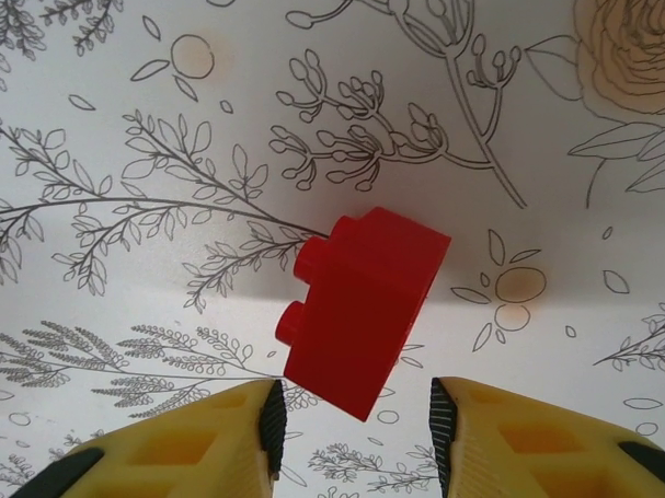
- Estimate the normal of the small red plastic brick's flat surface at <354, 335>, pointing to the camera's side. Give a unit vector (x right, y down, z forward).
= x=-0.26, y=0.28, z=-0.92
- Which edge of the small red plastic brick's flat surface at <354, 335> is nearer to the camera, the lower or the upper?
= upper
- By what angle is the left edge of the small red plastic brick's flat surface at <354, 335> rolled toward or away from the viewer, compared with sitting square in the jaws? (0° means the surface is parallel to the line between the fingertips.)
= away by 13 degrees
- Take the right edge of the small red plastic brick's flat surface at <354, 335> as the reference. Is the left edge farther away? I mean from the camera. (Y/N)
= Y
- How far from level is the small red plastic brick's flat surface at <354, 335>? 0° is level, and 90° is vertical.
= 15 degrees
